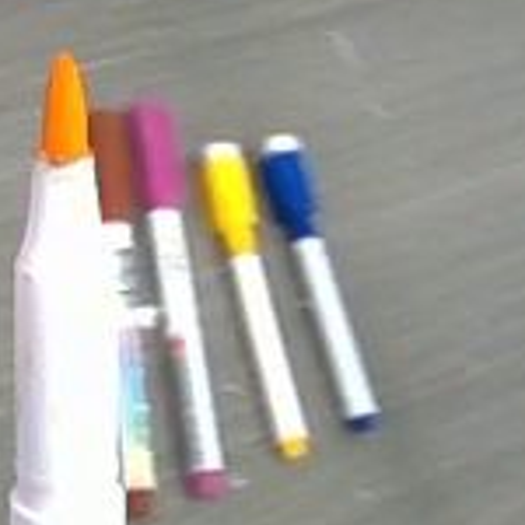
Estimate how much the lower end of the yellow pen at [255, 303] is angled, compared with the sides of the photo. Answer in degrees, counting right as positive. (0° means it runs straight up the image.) 14
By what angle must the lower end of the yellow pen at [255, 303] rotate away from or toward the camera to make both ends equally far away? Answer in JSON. {"turn": "away", "degrees": 16}
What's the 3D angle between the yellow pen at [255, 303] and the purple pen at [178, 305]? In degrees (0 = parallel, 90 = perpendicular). 7 degrees
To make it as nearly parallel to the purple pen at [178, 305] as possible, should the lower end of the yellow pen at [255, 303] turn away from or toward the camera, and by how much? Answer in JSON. {"turn": "toward", "degrees": 5}
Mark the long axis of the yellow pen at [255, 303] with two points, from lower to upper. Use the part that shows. [295, 458] and [214, 142]
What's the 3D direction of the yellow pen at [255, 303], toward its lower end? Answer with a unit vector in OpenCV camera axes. [0.25, 0.92, -0.30]
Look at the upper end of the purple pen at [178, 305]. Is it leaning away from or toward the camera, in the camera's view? away
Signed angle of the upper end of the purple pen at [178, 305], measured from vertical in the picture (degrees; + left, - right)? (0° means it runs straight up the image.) 9
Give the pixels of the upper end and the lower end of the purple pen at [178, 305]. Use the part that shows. [145, 101] and [209, 499]
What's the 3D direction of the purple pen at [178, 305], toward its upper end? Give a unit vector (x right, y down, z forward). [-0.17, -0.91, 0.38]
